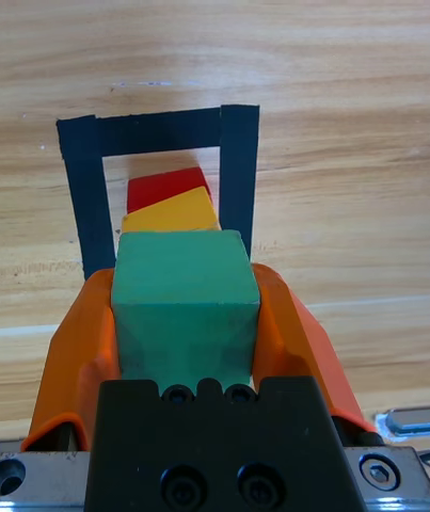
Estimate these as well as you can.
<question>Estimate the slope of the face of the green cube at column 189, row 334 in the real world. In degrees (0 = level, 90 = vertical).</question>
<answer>3°</answer>
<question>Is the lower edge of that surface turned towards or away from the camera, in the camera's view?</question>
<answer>away</answer>
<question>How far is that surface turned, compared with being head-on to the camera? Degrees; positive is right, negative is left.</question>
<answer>5</answer>
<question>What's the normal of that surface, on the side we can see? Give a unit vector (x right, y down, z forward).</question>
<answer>x=0.12, y=0.48, z=-0.87</answer>
